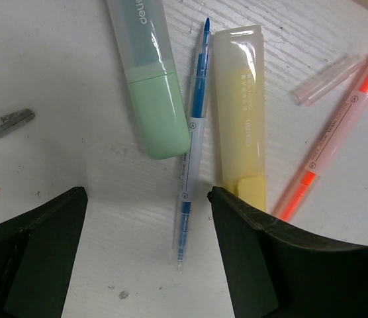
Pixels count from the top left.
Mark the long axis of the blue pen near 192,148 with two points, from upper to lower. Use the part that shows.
208,18 and 177,271
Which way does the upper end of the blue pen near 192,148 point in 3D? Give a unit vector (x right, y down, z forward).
(0.10, -0.94, -0.33)
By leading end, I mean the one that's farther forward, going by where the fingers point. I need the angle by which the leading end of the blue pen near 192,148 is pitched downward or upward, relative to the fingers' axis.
60 degrees up
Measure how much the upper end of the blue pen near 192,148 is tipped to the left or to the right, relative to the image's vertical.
7 degrees right
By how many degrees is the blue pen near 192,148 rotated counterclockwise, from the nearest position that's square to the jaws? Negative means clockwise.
-5
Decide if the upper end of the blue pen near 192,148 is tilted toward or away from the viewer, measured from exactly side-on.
toward
